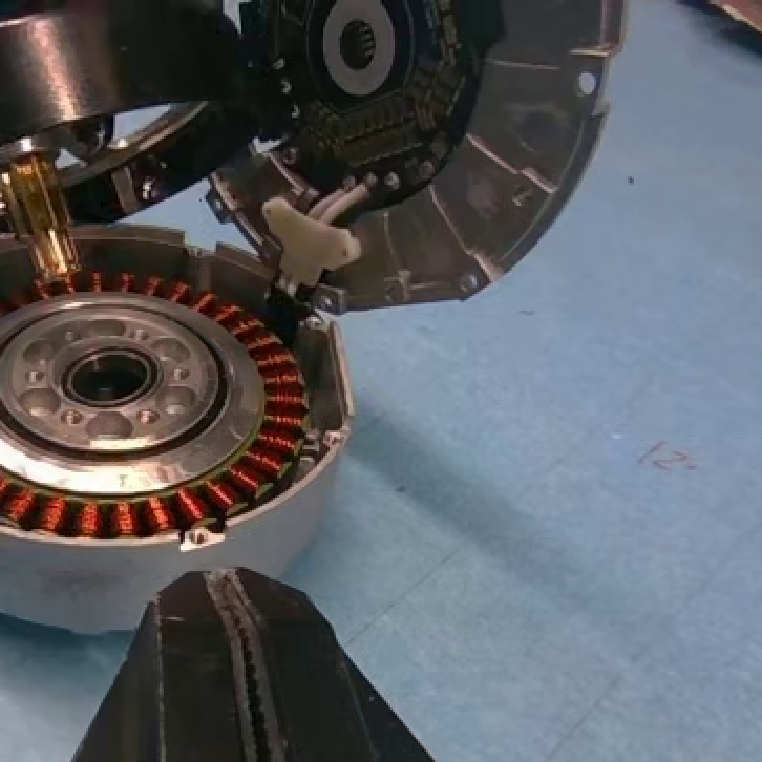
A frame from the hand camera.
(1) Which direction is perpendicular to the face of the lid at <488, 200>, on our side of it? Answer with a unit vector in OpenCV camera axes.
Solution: (-0.70, 0.27, -0.66)
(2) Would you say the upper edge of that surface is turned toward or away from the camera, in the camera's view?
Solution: toward
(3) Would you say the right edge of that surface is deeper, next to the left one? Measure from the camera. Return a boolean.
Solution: false
